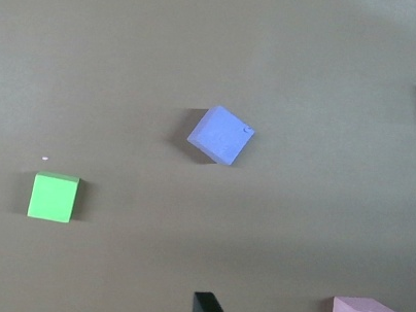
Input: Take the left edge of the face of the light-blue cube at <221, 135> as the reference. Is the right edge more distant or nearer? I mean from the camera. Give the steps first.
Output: Normal (right, down, forward): (0.16, 0.03, -0.99)
Result: More distant
